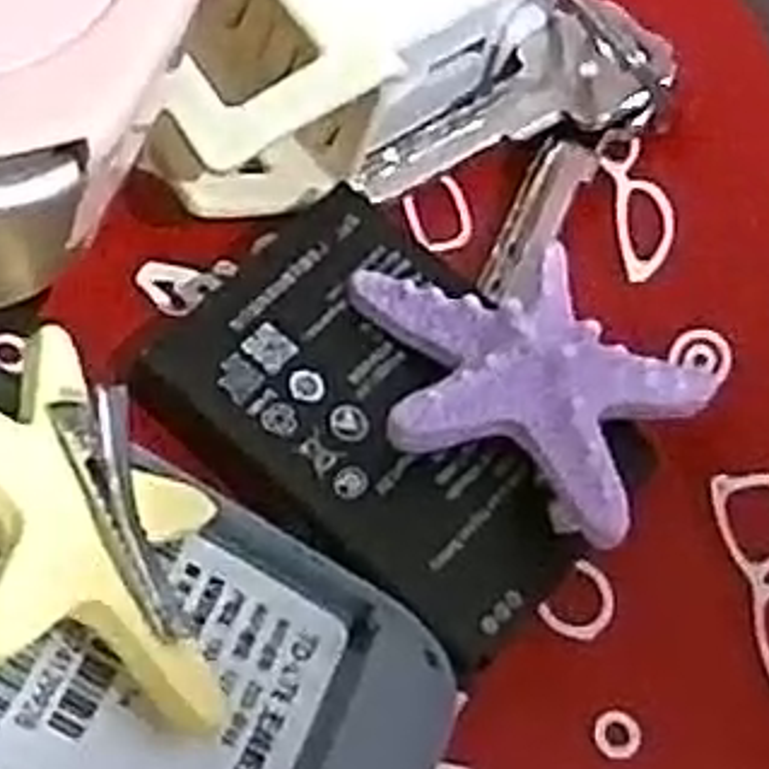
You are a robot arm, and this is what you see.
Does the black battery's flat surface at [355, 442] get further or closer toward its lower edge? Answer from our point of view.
closer
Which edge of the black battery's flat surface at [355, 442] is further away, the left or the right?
right
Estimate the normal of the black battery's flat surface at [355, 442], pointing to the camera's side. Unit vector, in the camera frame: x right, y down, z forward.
x=0.28, y=-0.52, z=-0.81
